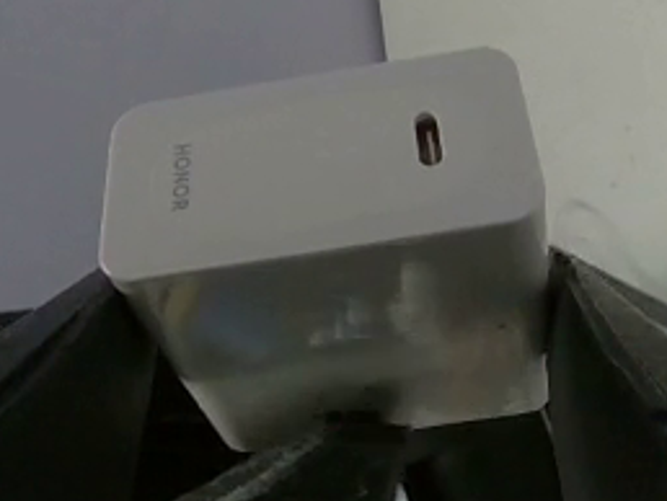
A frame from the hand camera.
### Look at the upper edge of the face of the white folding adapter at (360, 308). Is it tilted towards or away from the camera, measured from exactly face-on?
towards

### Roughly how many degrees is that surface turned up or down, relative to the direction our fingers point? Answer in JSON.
{"direction": "none", "degrees": 0}

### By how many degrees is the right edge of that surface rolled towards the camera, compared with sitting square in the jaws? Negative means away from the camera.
-4

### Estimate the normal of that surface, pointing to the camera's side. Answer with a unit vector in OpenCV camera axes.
[0.02, 0.82, -0.57]

